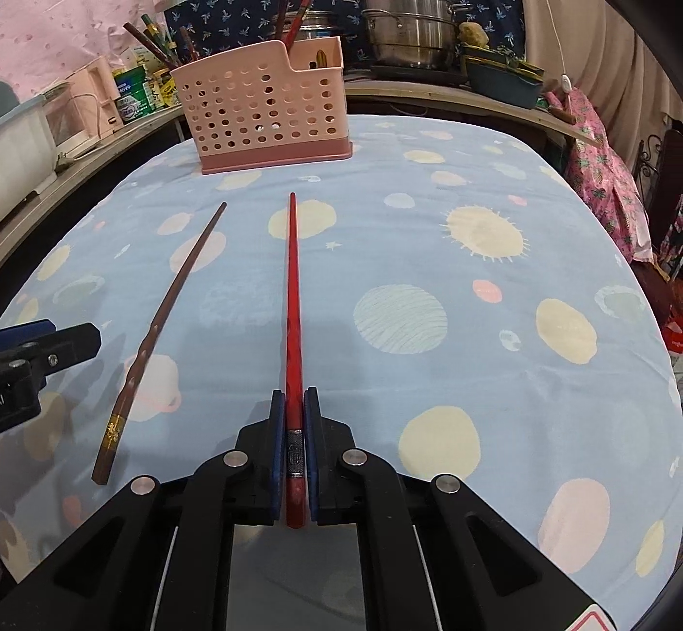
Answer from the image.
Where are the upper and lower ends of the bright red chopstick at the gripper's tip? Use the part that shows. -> column 292, row 192 and column 296, row 527
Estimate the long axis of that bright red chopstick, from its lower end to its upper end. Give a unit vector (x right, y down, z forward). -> (-0.12, -0.72, 0.69)
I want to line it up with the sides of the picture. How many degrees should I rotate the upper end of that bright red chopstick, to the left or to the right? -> Turn it 1° right.
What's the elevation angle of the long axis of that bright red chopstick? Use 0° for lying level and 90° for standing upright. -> 4°.
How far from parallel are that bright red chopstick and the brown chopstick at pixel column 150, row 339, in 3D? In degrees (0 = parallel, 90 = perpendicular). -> 11°.
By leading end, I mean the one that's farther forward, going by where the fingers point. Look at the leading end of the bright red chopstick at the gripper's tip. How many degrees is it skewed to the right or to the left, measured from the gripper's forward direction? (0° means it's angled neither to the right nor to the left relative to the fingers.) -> 1° left.
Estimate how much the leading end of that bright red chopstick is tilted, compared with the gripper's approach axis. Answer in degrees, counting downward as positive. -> -33
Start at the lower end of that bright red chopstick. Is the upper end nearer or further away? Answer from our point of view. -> Further away.
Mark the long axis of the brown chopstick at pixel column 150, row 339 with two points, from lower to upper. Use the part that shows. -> column 97, row 484 and column 225, row 202
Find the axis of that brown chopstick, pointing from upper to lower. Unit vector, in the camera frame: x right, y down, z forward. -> (-0.06, 0.77, -0.63)
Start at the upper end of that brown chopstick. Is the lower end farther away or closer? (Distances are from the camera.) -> Closer.
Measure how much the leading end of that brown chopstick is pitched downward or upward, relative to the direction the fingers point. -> 39° up.
